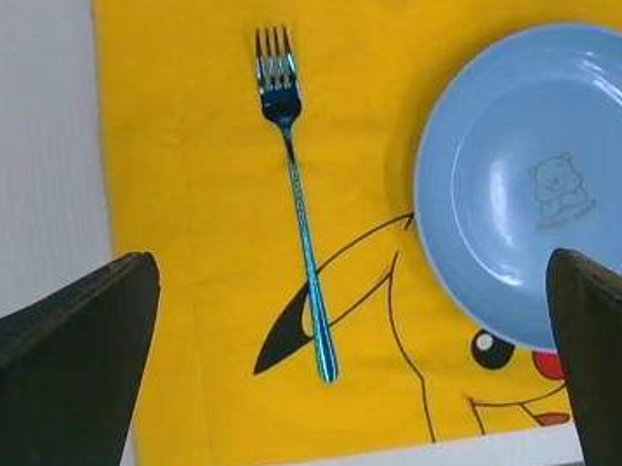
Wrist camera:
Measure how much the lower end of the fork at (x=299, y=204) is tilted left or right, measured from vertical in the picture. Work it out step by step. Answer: Ends: lower (x=331, y=383); upper (x=267, y=27)
Result: Right by 10°.
